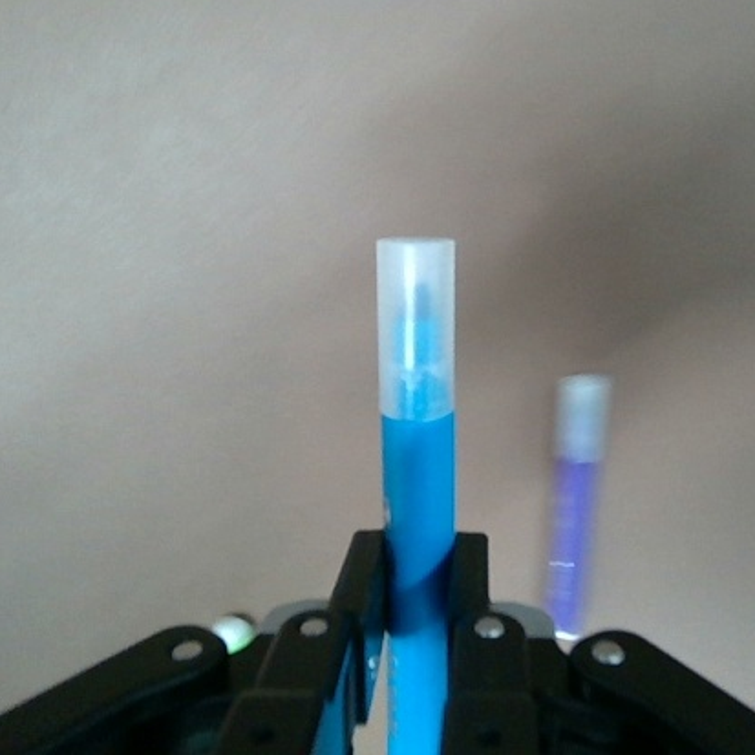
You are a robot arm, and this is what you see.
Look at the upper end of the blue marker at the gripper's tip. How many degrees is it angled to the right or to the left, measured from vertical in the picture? 0 deg.
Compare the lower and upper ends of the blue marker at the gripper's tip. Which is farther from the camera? The lower end.
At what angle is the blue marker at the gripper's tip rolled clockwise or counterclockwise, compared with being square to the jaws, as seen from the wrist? Clockwise by 1 deg.
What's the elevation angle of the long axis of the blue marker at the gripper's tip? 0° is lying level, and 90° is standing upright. 12 deg.
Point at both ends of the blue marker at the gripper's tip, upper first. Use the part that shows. (417, 238) and (420, 754)
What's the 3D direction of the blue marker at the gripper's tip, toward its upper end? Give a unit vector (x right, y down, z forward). [-0.01, -0.98, -0.18]
